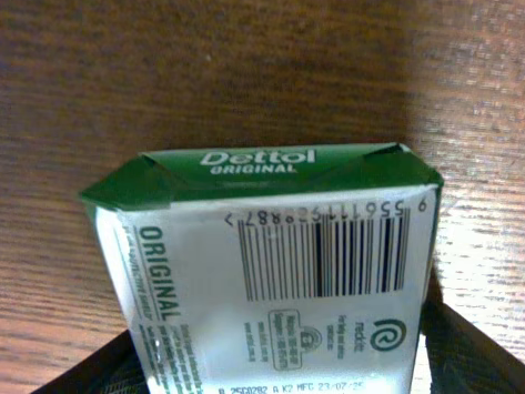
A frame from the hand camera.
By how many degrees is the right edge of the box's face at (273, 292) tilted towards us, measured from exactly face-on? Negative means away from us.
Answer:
0
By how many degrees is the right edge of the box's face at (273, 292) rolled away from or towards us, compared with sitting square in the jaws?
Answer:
3 deg away.
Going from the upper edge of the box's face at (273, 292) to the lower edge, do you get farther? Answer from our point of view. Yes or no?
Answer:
Yes.
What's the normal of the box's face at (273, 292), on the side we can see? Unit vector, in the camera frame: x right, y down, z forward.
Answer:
(-0.03, 0.41, -0.91)
